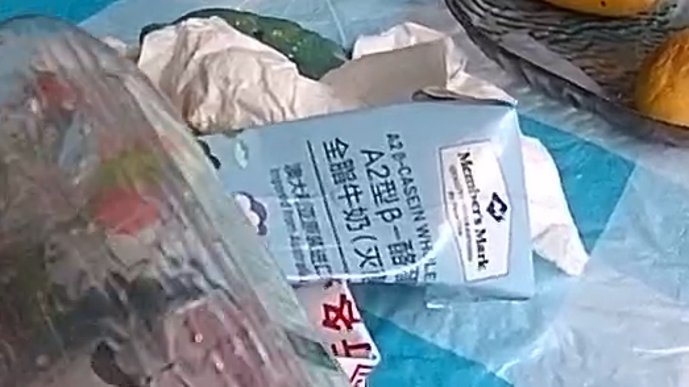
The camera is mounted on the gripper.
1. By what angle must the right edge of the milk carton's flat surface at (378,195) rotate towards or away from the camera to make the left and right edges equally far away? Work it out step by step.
Normal (right, down, forward): (0.01, -0.25, -0.97)
Result: turn it 3° towards the camera
